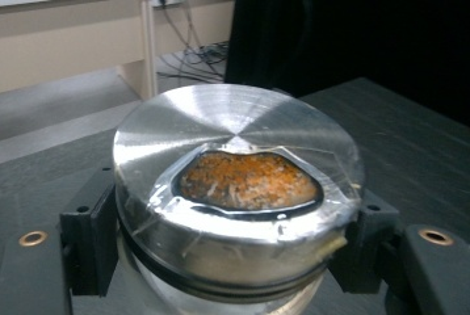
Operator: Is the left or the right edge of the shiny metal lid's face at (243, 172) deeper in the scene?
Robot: right
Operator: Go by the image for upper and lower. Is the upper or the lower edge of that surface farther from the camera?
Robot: upper
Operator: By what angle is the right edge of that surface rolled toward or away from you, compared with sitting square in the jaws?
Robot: 2 degrees away
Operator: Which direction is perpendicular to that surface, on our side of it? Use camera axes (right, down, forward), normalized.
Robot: (0.14, -0.73, -0.67)
